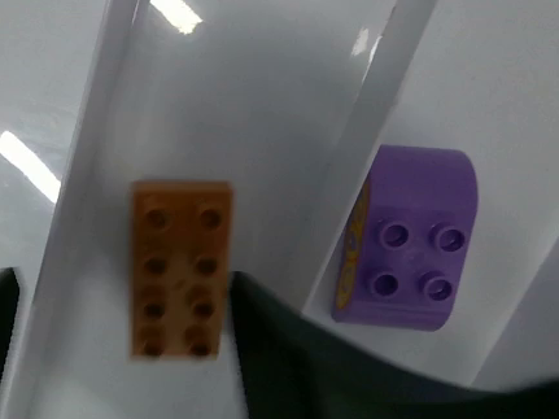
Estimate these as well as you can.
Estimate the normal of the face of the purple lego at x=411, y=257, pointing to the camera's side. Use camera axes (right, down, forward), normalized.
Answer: (0.12, 0.30, -0.95)
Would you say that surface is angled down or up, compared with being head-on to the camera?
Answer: Down.
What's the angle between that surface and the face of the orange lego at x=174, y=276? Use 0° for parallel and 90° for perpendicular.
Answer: 4 deg.
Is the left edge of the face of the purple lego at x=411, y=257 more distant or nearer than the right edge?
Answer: Nearer.
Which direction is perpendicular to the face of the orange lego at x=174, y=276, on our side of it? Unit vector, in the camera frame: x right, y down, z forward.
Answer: (0.15, 0.25, -0.96)
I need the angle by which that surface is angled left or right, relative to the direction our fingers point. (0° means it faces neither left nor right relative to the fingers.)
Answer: Left by 6 deg.
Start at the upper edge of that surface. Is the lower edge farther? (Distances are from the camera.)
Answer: Yes.
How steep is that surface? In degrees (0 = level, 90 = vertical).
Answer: 3 deg.
